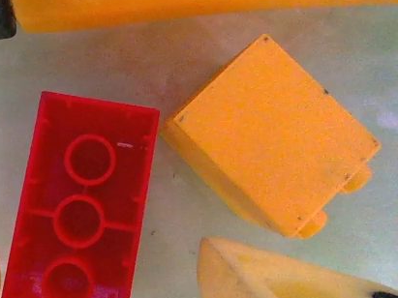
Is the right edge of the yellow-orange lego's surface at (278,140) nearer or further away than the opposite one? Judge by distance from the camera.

Further away.

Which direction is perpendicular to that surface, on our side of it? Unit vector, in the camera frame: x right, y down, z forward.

[0.24, -0.04, -0.97]

